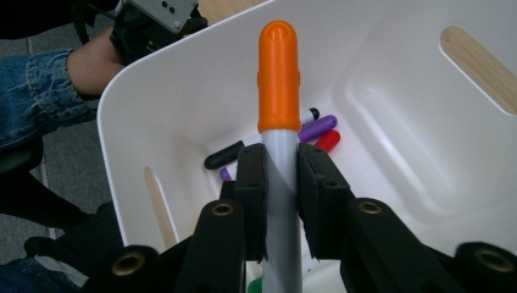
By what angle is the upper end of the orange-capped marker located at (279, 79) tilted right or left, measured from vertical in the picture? 0°
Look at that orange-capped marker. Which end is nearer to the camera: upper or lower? lower
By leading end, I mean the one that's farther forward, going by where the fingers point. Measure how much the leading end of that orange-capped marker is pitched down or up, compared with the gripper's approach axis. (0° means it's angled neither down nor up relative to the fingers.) 64° up
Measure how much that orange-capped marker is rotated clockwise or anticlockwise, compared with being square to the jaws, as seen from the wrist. 0°
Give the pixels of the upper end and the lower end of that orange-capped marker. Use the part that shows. (278, 21) and (279, 131)
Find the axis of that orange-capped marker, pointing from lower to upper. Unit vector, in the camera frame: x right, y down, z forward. (0.01, -0.99, 0.15)
